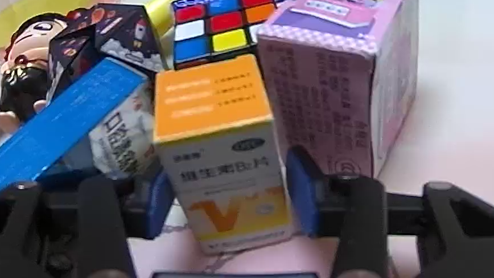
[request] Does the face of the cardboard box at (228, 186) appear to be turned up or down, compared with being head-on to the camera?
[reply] down
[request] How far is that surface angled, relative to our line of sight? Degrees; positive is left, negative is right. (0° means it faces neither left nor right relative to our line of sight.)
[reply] -8
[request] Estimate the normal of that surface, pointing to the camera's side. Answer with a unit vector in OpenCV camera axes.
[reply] x=0.12, y=0.67, z=-0.74
